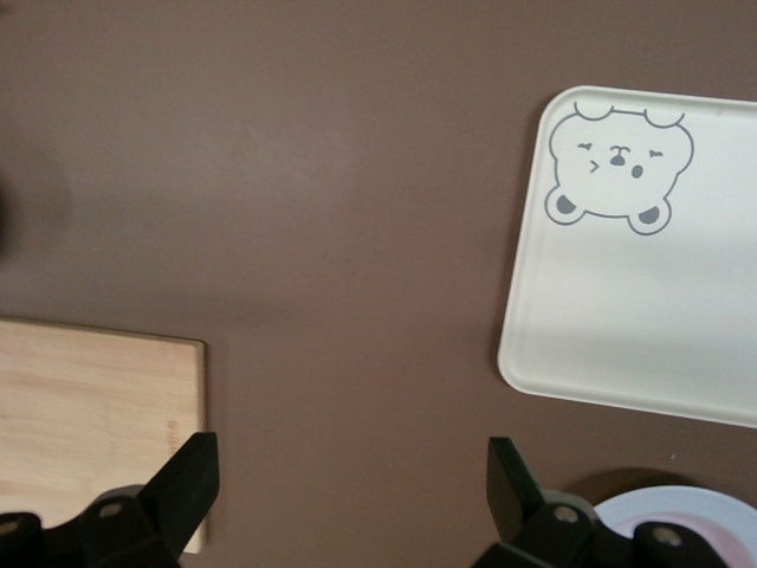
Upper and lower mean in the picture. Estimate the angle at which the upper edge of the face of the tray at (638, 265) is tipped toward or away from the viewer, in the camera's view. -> 9 degrees toward the viewer
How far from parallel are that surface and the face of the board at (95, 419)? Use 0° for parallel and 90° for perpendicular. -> 1 degree
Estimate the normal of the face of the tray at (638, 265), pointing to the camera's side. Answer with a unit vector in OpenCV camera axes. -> [-0.12, 0.17, -0.98]
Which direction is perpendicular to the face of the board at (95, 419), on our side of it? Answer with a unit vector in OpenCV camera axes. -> [-0.12, 0.18, -0.98]
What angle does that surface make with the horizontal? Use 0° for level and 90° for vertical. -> 0 degrees
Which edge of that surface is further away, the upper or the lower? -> the lower edge
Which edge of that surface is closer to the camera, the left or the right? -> the right edge
